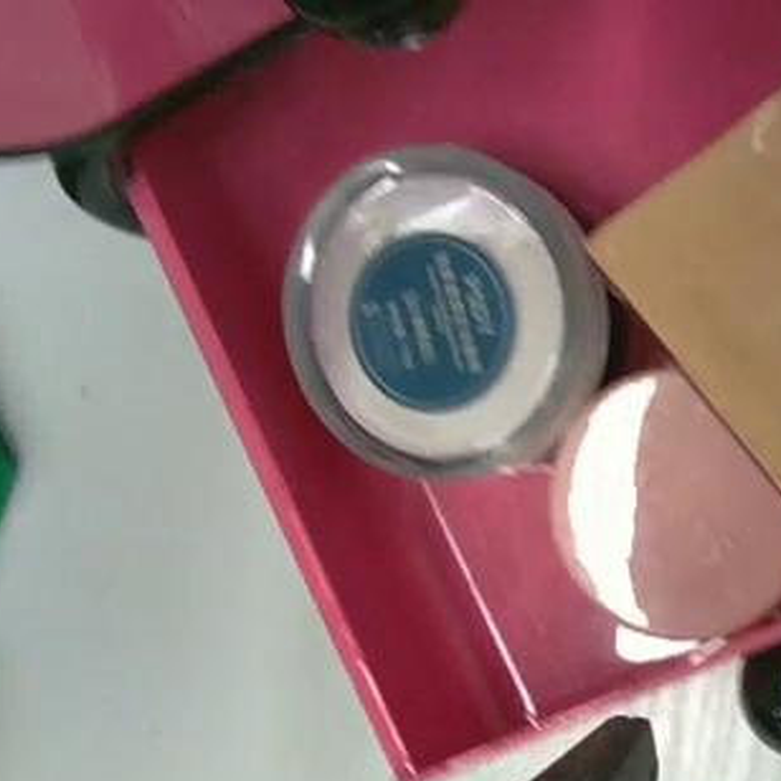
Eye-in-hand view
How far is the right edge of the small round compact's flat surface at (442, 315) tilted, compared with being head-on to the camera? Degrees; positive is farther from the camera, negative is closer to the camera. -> -29
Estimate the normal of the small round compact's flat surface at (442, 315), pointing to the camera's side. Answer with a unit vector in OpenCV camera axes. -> (-0.52, -0.05, -0.85)
